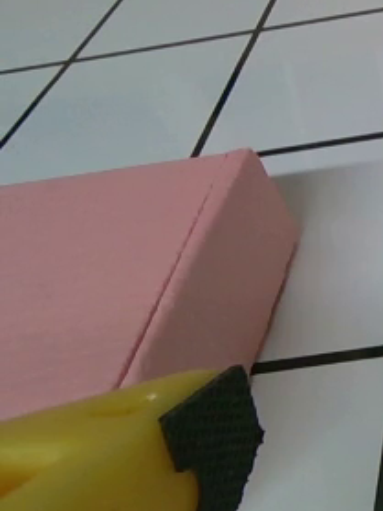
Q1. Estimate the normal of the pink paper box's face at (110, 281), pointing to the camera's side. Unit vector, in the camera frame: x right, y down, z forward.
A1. x=-0.46, y=-0.64, z=-0.61

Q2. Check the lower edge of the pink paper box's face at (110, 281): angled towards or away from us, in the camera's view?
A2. Towards us

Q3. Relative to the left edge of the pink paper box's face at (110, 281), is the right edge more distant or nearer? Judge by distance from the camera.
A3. Nearer

